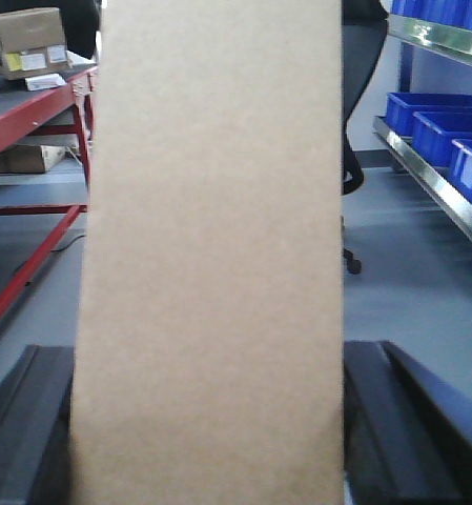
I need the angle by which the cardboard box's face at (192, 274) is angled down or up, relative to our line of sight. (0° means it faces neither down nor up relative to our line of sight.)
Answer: Up by 6 deg
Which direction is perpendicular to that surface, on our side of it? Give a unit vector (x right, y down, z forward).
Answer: x=0.06, y=-0.14, z=-0.99
